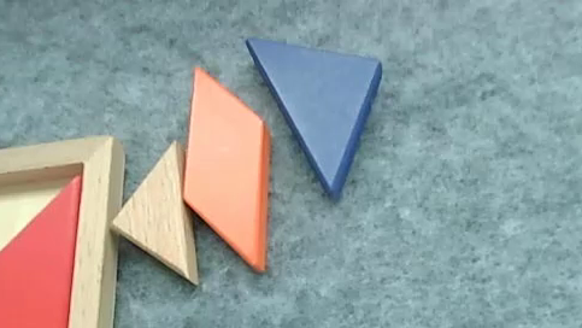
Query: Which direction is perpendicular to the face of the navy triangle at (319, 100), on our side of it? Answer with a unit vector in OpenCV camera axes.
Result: (-0.20, -0.50, -0.85)
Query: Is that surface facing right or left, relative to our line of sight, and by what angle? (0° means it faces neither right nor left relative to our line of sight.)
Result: Left by 11 degrees.
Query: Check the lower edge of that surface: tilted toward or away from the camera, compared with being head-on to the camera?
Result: Toward.
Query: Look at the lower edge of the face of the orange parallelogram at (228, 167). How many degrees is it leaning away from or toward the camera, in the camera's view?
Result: Toward by 31 degrees.
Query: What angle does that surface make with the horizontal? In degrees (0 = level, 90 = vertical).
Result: 1 degree.
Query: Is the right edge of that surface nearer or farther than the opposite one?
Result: Nearer.
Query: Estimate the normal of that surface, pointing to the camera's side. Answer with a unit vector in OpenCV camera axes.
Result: (-0.21, -0.50, -0.84)
